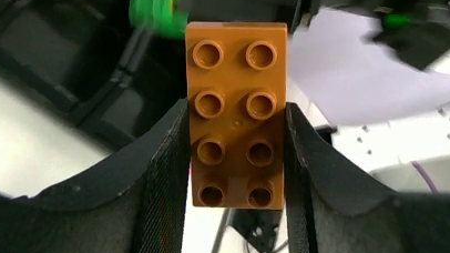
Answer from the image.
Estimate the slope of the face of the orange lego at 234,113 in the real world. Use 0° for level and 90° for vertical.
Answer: 69 degrees
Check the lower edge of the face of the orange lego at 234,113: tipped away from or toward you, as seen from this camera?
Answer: Away from me
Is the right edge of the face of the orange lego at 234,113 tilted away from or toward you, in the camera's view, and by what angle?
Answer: 5 degrees toward me
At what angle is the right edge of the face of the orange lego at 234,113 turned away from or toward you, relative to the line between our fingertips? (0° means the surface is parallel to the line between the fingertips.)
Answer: 1 degree toward me
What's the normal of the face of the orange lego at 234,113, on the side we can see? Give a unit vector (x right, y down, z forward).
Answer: (-0.10, 0.37, -0.92)
